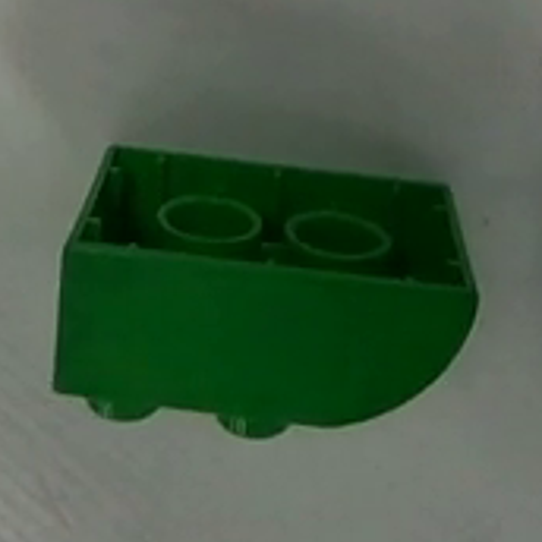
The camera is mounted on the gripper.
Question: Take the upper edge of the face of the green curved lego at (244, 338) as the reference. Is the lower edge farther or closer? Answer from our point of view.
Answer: Farther

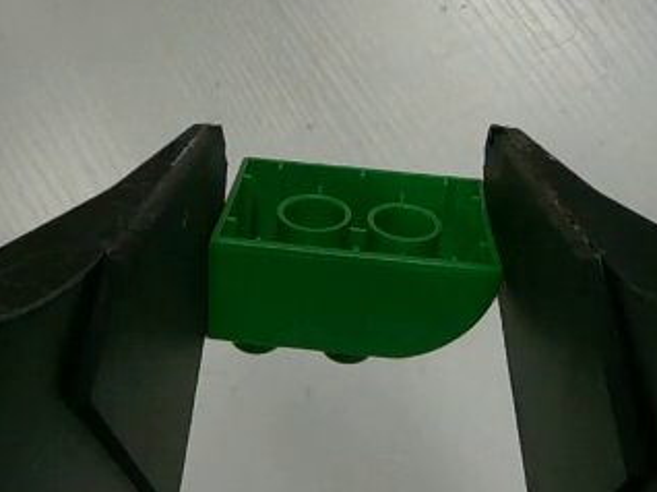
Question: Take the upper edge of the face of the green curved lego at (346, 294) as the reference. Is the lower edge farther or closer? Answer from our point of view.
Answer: Farther

